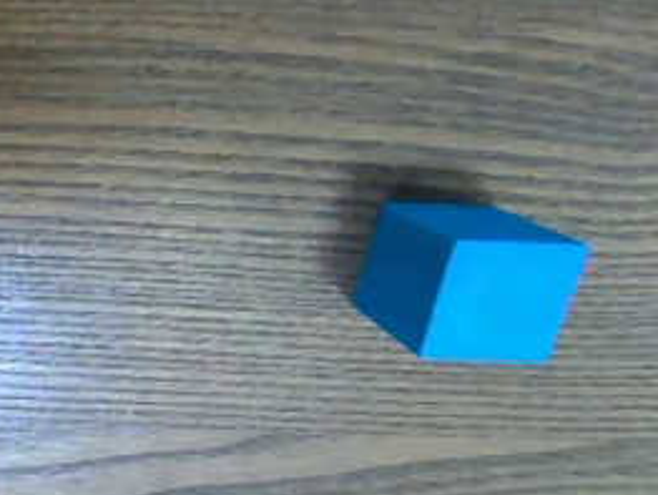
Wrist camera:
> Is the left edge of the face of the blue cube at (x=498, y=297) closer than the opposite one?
Yes
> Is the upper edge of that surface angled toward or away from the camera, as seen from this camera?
Toward the camera
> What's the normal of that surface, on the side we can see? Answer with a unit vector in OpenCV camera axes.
x=0.41, y=0.30, z=-0.86
